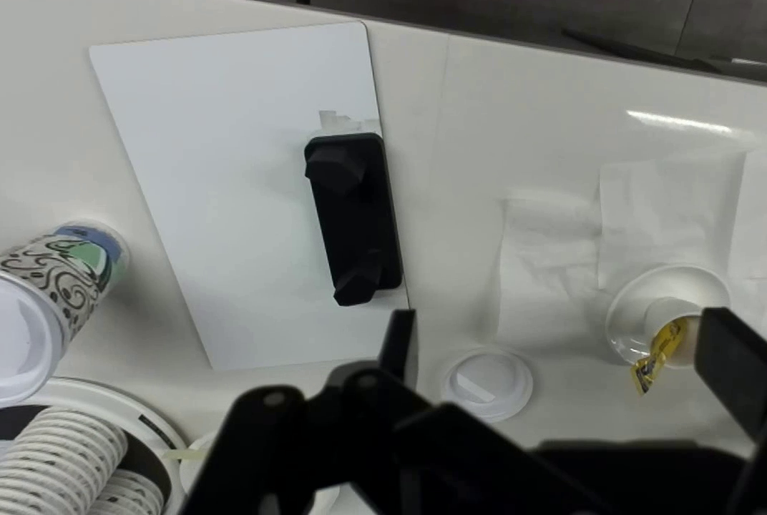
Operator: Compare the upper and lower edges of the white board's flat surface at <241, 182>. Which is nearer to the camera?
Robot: the upper edge
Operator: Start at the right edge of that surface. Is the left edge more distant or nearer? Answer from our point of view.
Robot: more distant
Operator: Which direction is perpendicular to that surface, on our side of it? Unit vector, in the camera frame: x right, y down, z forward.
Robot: (-0.10, 0.46, -0.88)
